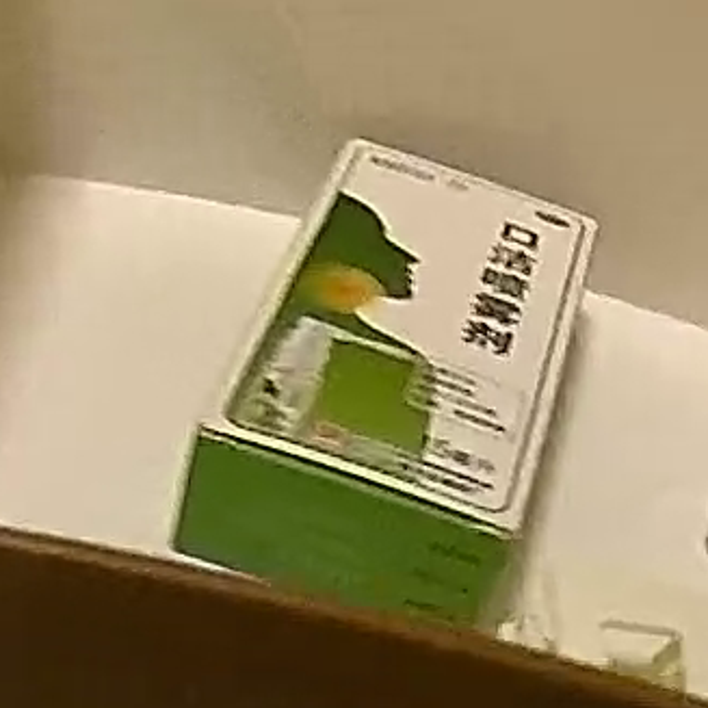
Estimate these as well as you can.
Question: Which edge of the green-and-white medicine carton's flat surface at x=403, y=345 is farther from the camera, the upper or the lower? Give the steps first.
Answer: Normal (right, down, forward): x=0.23, y=-0.76, z=-0.60
Result: upper

